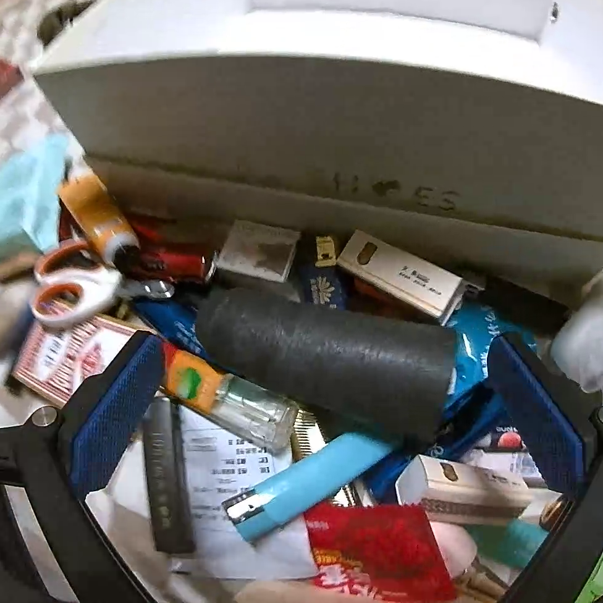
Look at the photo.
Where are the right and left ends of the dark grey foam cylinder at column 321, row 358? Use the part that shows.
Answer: column 451, row 396 and column 194, row 309
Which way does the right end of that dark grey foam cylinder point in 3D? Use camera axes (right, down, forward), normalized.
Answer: x=0.89, y=0.27, z=-0.36
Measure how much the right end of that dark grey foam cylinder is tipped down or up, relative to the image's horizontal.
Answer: Down by 19 deg.
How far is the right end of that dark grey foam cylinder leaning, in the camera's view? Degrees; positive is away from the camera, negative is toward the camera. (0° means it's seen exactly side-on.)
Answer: -18
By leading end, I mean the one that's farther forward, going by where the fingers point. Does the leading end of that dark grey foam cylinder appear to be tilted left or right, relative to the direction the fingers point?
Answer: Left.
